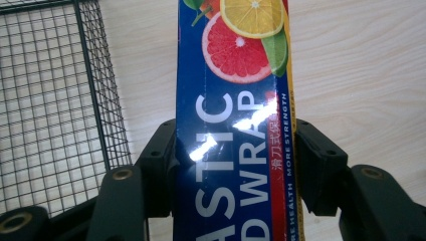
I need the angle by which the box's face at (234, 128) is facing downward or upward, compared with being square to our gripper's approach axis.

upward by 27 degrees

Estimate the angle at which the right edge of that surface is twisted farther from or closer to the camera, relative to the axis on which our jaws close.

closer to the camera by 2 degrees

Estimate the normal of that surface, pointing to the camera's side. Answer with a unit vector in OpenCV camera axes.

(-0.04, -0.16, -0.99)

